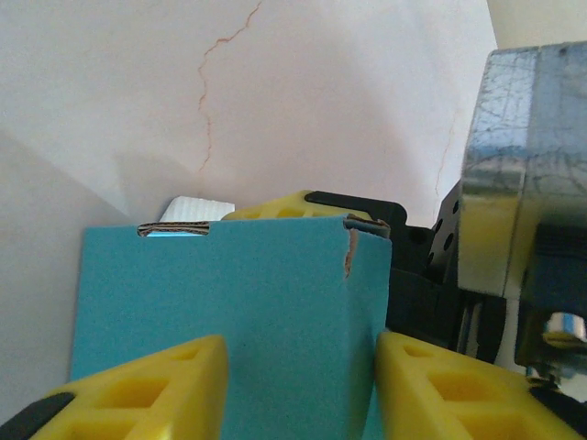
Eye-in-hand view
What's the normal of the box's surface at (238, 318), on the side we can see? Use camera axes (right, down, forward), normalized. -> x=-0.54, y=-0.12, z=-0.83
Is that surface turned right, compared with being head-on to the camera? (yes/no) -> no
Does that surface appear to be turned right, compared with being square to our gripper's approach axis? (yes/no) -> no
